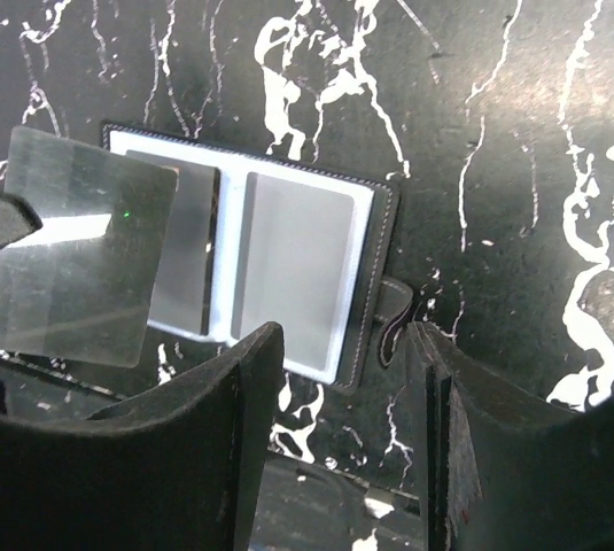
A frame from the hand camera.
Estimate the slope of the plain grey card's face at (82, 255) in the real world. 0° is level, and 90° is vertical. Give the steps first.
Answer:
Normal (right, down, forward): x=0.23, y=0.28, z=-0.93
Up: x=-0.44, y=0.23, z=-0.87
Result: 39°
